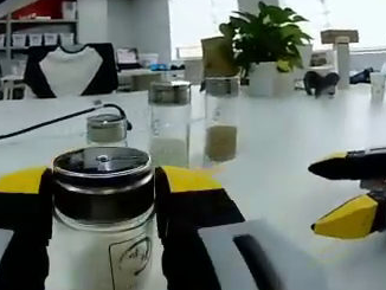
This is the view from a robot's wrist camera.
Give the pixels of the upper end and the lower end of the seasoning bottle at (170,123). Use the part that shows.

(169,81) and (169,166)

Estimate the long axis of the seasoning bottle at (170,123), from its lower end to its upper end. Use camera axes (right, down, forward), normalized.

x=0.02, y=-0.93, z=-0.36

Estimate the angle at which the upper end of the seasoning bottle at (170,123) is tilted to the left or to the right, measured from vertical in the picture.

0°

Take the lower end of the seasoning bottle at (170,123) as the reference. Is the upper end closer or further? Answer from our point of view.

closer

